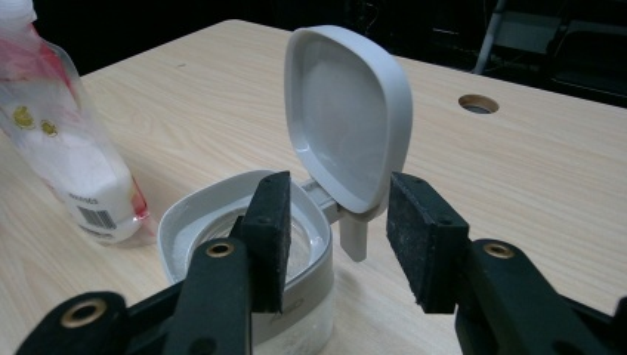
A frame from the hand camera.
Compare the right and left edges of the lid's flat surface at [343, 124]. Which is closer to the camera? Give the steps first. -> Normal (right, down, forward): x=-0.81, y=0.37, z=-0.46
Result: right
